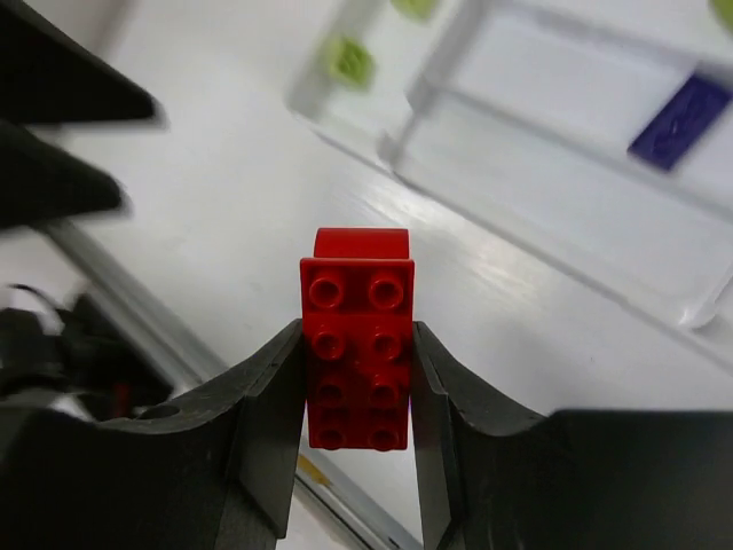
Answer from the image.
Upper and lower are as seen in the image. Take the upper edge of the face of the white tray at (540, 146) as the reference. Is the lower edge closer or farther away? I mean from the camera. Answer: closer
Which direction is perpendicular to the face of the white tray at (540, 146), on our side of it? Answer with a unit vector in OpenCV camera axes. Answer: (-0.42, -0.11, -0.90)
